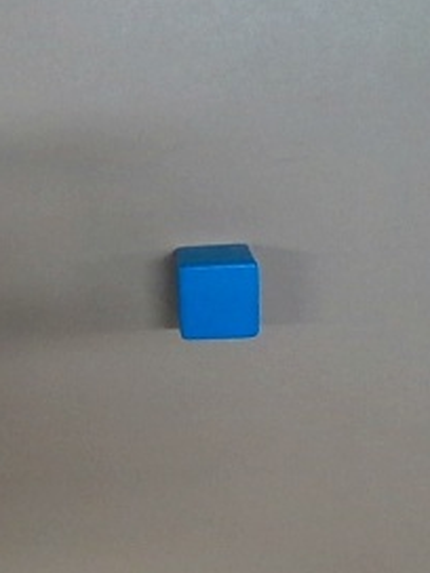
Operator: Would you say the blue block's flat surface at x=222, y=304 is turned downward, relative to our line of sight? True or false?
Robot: true
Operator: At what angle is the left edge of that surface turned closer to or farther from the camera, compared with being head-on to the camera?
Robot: 3° closer
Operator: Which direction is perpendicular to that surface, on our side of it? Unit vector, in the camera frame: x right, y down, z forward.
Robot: (0.04, 0.19, -0.98)
